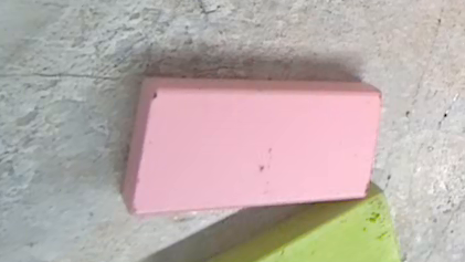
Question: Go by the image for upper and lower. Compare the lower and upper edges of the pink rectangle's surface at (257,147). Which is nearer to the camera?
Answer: upper

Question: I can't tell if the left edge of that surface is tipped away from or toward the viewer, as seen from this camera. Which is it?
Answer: toward

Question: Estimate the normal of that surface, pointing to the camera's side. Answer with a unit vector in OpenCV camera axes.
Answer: [0.23, 0.25, -0.94]

